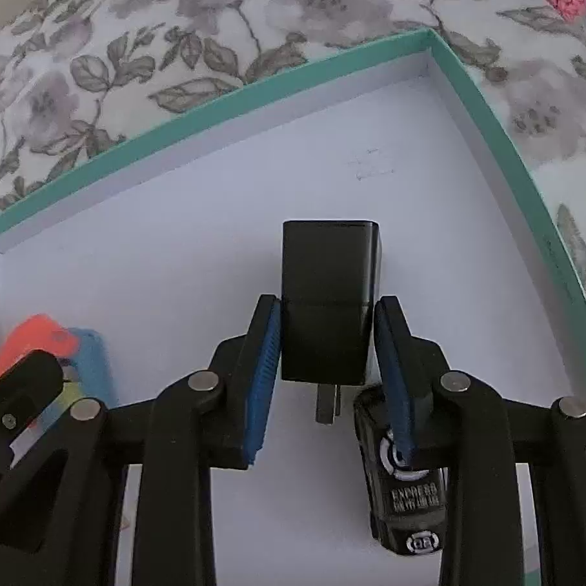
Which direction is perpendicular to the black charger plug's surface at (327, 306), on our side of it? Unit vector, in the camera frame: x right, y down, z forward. [-0.22, 0.03, -0.98]
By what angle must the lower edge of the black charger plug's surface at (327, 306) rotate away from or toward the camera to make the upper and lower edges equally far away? Turn it 4 degrees toward the camera
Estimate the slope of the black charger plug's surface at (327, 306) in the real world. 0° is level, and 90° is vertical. 10 degrees
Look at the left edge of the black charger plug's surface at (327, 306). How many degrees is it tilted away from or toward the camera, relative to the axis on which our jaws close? 9 degrees away from the camera
